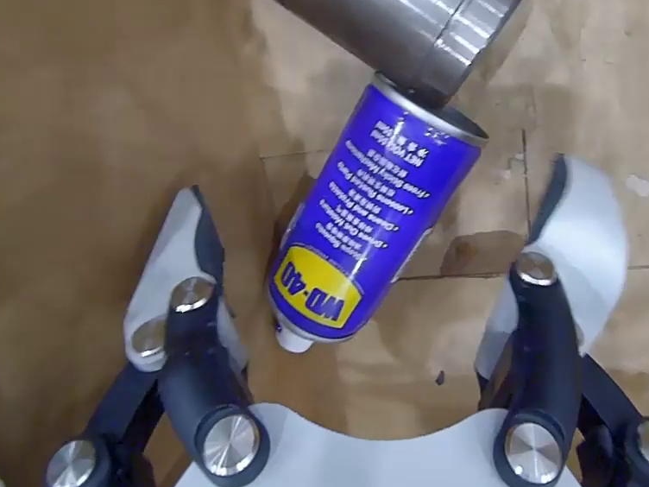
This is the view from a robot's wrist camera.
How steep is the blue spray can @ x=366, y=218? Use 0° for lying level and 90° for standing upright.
0 deg

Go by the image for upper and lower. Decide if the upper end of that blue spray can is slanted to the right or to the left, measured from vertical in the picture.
right

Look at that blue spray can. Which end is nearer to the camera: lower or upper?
upper

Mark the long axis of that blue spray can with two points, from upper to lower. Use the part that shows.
x=436, y=98 and x=288, y=349

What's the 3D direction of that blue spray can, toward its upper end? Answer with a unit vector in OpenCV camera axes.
x=0.41, y=-0.75, z=-0.53

